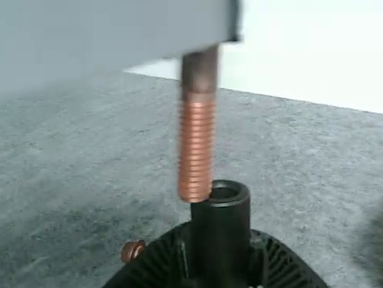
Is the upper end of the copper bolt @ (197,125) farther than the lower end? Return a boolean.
False

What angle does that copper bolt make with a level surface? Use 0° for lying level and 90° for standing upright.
77 degrees.

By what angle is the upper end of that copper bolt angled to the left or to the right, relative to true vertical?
Right by 10 degrees.

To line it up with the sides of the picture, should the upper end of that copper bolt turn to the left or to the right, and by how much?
Turn it left by 3 degrees.

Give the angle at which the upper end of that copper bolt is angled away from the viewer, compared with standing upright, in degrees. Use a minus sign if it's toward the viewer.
8

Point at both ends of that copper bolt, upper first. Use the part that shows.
(201,44) and (192,202)

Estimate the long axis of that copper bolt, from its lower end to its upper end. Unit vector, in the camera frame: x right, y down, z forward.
[0.05, -0.94, -0.35]

